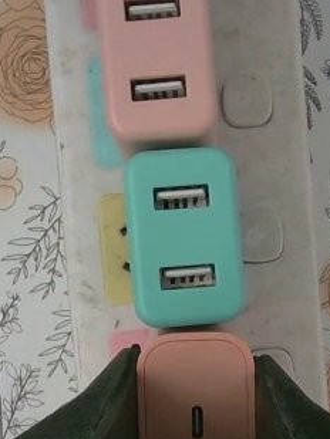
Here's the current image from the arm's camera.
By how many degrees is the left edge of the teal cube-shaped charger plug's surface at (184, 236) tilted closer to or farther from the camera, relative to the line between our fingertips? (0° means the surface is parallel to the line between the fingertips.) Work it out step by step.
Normal (right, down, forward): [-0.05, -0.10, -0.99]
Line between the fingertips: [1.00, 0.00, -0.08]
Result: closer to the camera by 1°
